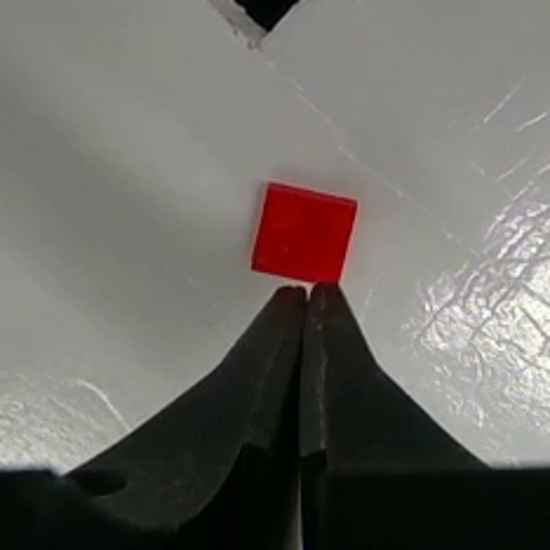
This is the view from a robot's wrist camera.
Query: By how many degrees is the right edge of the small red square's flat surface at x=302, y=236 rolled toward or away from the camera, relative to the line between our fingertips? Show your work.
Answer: Normal (right, down, forward): x=-0.11, y=0.34, z=-0.93
Line between the fingertips: x=1.00, y=-0.01, z=-0.08
Result: 2 degrees toward
